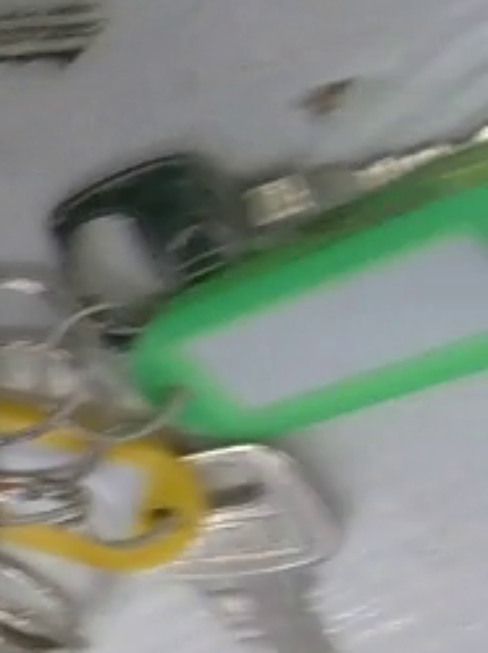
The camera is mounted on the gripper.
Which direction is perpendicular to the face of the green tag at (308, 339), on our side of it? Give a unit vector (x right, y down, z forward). [-0.06, 0.58, -0.82]
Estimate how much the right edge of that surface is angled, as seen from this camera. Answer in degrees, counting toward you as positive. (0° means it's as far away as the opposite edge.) 2
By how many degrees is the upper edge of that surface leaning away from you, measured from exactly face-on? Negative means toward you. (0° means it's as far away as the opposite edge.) -36
